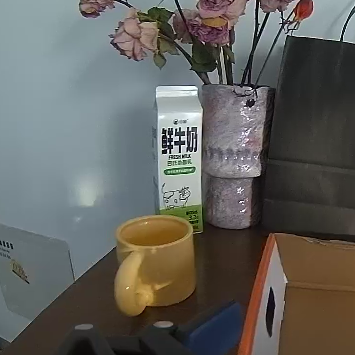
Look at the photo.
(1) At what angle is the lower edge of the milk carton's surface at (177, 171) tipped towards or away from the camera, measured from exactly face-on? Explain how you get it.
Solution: Normal (right, down, forward): [0.20, 0.22, -0.95]
Result: 12 degrees away
